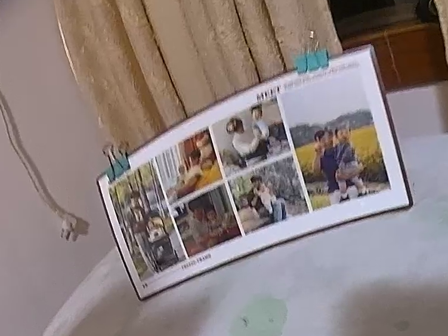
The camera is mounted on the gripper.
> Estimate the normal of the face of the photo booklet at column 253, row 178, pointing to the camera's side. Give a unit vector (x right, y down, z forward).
[-0.43, 0.03, -0.90]
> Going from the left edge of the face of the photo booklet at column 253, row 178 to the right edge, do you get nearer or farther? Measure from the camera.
Nearer
